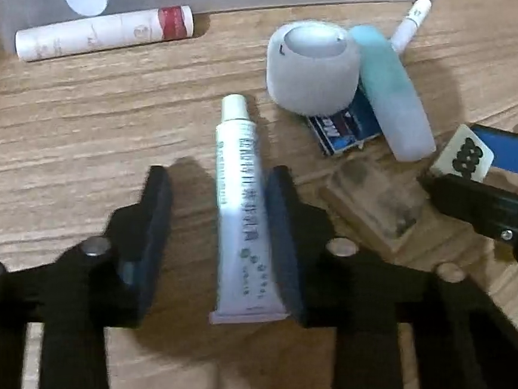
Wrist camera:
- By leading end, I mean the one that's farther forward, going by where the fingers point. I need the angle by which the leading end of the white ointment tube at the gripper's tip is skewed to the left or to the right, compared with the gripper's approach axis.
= left by 2°
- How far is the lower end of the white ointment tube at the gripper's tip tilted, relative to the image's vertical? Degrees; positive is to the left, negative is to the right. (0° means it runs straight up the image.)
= -3
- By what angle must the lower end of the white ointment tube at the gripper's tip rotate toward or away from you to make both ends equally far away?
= turn it away from me by 24°
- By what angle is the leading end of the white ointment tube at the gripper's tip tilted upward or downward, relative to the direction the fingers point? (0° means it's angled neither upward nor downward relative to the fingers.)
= up by 34°
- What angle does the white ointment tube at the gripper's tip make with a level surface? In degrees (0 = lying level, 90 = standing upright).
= 4°
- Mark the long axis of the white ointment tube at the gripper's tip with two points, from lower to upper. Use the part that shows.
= (247, 323) and (234, 94)
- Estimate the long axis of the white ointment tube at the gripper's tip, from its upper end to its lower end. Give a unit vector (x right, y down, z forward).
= [0.08, 0.91, -0.40]
